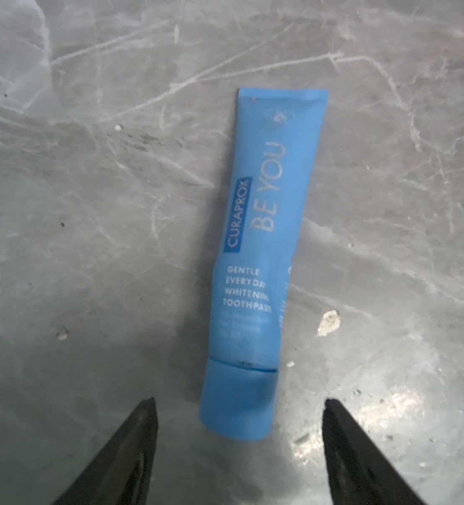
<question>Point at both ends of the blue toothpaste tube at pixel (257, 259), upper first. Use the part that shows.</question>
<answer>(282, 84) and (231, 438)</answer>
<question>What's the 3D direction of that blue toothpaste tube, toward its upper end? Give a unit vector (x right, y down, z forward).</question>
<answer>[0.17, -0.96, 0.22]</answer>
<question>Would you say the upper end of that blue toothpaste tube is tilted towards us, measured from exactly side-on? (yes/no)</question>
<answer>No</answer>
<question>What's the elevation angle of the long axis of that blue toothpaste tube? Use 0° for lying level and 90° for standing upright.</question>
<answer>1°</answer>
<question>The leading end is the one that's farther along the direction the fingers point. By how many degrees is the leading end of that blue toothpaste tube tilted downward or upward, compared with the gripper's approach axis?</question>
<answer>50° up</answer>
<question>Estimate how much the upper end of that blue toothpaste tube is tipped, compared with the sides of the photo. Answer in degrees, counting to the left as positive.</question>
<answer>-8</answer>
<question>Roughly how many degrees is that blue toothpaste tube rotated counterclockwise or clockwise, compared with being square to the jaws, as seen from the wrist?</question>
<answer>12° CW</answer>
